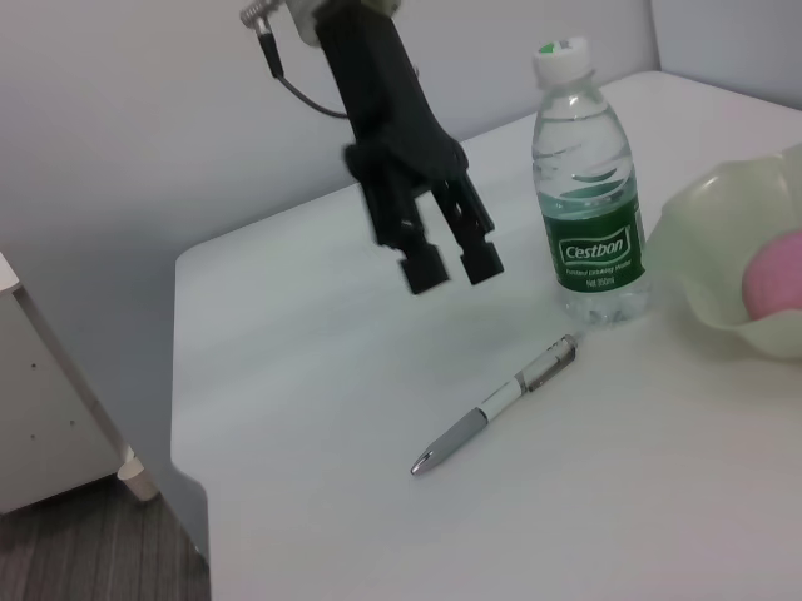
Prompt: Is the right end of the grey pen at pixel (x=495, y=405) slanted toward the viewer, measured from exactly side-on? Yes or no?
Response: no

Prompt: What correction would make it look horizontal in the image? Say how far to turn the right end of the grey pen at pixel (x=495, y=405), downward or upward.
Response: turn it 39° down

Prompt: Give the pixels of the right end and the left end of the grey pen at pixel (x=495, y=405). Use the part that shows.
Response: (x=579, y=337) and (x=411, y=472)

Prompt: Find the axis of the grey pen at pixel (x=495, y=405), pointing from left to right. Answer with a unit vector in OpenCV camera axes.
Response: (0.76, -0.51, 0.40)

